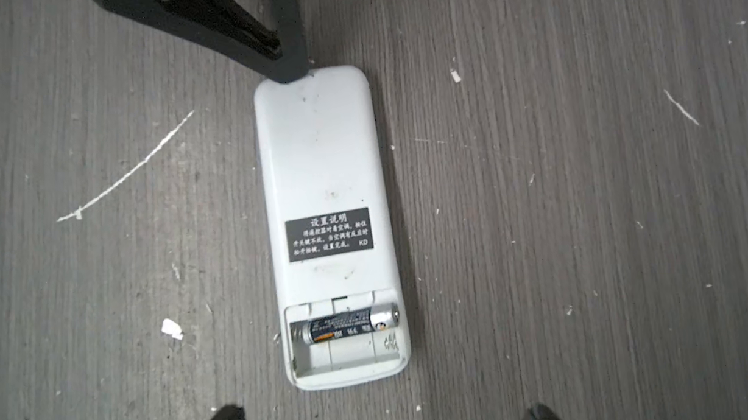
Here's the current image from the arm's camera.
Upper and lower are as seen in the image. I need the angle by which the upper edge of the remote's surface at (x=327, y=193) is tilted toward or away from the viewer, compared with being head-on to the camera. 8° away.
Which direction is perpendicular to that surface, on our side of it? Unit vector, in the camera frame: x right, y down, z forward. [0.01, -0.09, -1.00]
